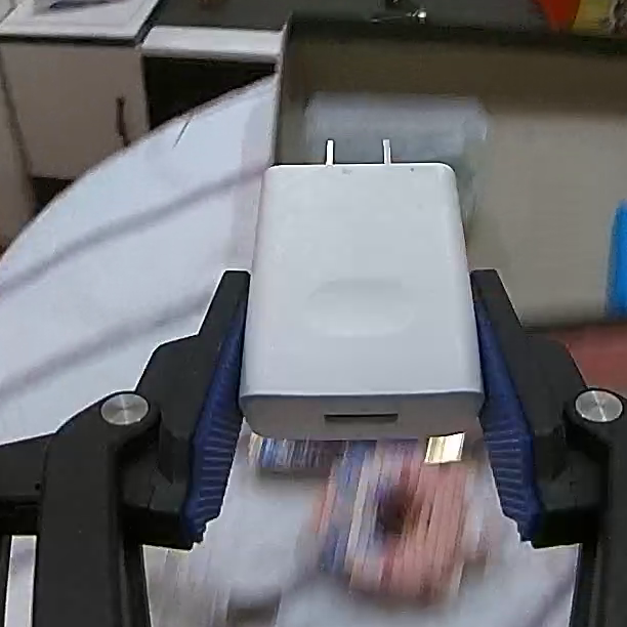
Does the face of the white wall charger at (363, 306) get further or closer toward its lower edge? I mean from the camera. Closer.
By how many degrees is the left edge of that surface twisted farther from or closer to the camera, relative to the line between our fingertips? Farther from the camera by 2 deg.
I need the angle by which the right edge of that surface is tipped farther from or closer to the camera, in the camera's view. 0 deg.
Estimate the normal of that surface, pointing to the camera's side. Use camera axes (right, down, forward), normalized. [-0.06, -0.56, -0.83]
